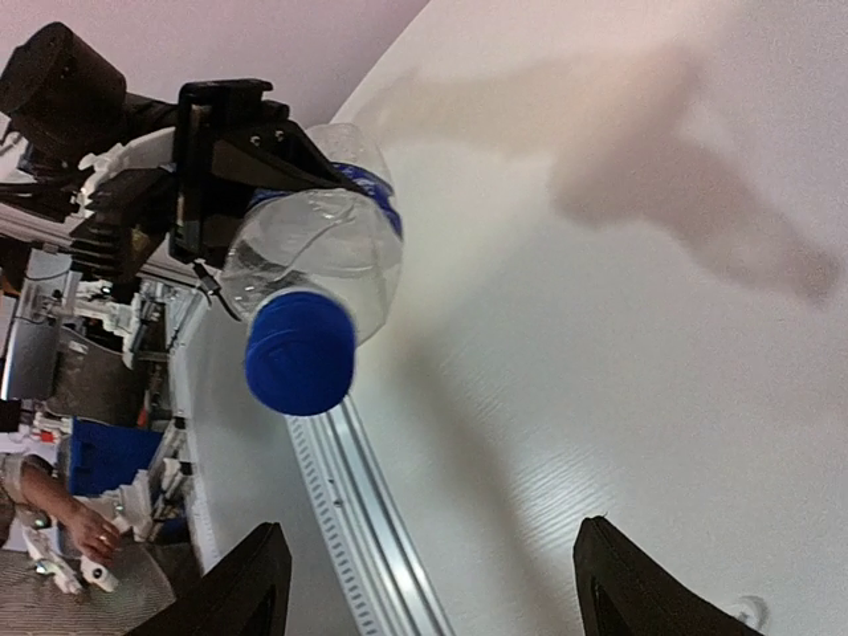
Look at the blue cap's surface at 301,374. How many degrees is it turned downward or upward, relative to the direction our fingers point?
5 deg up
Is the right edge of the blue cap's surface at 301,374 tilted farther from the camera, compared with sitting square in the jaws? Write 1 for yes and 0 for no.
1
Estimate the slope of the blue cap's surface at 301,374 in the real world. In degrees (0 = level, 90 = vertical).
62 deg
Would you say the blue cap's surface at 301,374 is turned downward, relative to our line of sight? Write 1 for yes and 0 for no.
1
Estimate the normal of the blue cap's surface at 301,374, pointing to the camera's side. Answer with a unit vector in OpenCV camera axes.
[0.19, 0.32, -0.93]
